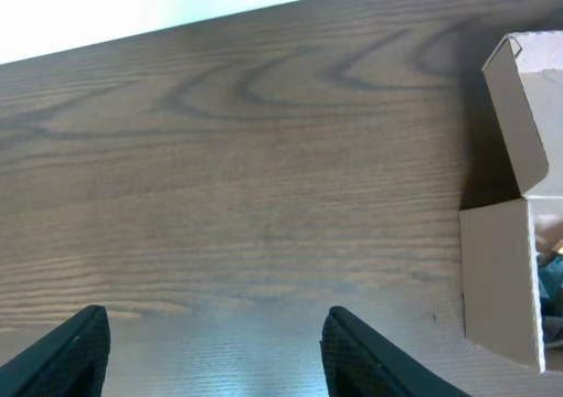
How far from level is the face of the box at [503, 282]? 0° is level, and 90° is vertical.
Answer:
89°
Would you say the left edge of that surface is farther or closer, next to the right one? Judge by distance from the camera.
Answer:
farther
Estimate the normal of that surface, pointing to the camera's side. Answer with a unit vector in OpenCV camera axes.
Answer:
(-1.00, -0.02, -0.02)
